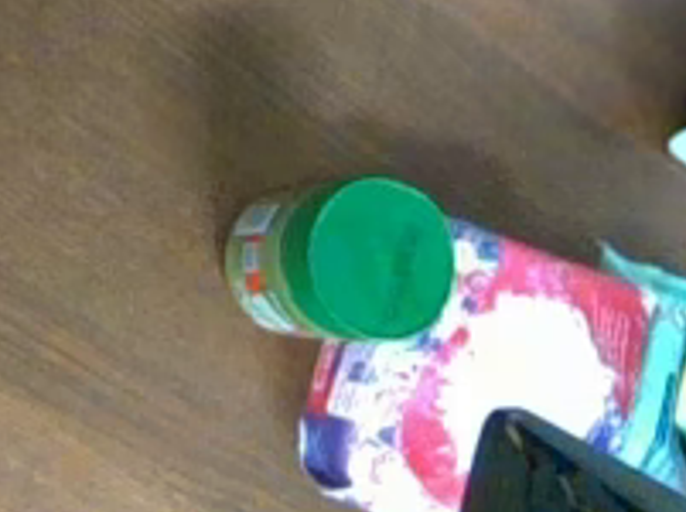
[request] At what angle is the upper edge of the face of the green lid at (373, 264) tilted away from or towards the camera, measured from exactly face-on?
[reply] away by 1 degree
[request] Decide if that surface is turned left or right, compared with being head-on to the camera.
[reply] right
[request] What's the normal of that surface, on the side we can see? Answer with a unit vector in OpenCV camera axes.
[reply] (0.48, -0.02, -0.88)
